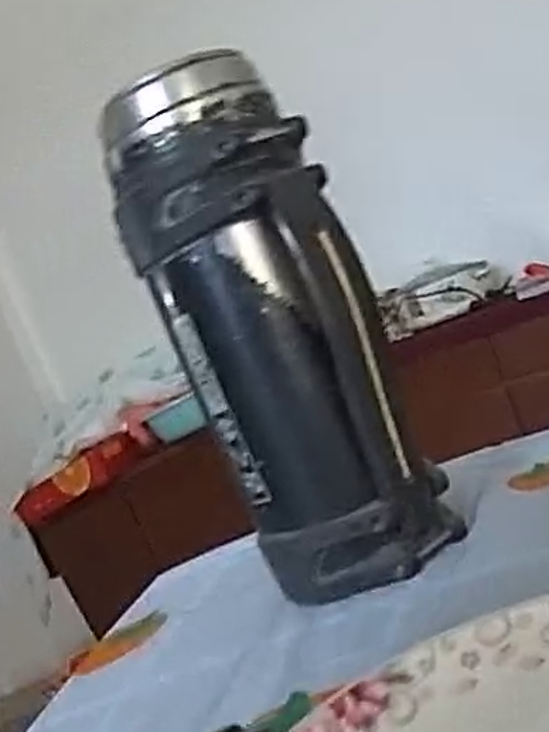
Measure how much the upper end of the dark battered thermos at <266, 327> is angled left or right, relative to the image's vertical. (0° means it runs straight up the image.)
22 degrees left
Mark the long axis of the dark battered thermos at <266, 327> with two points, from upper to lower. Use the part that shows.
<165, 65> and <382, 591>
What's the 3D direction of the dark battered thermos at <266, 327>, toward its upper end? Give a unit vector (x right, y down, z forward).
[-0.41, -0.91, -0.02]
